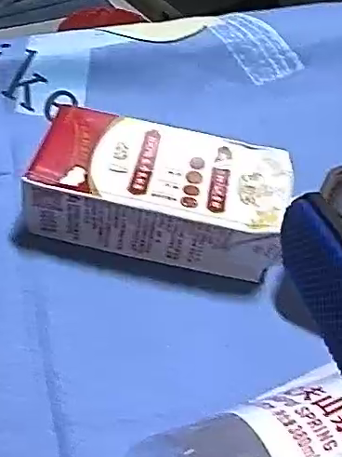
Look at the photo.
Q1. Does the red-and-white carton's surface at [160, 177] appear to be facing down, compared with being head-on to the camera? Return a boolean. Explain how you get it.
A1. Normal (right, down, forward): x=0.17, y=-0.59, z=-0.79
Result: False

